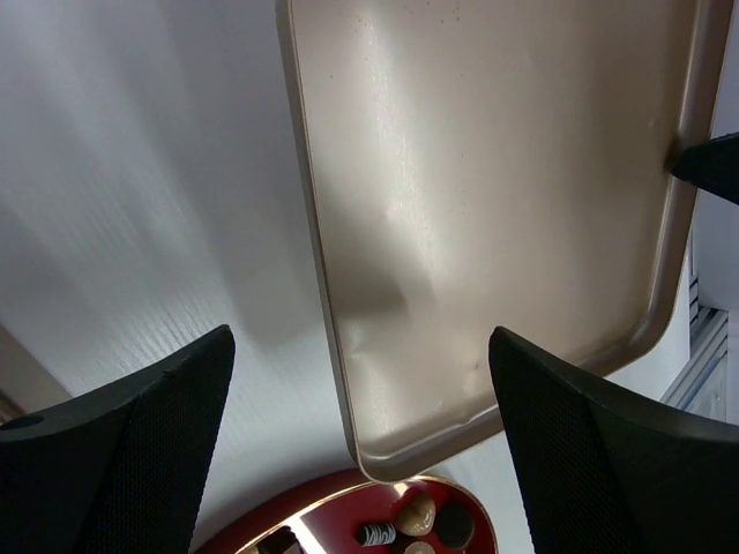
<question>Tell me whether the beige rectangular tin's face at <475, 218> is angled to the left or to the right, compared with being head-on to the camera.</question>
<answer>right</answer>
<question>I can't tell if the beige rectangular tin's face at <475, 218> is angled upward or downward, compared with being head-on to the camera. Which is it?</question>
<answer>down</answer>
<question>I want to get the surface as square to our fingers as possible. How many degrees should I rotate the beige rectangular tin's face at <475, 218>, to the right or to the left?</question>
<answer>turn it left by 29°</answer>
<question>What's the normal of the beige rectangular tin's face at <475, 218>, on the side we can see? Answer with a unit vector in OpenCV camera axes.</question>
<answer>[0.43, 0.28, -0.86]</answer>
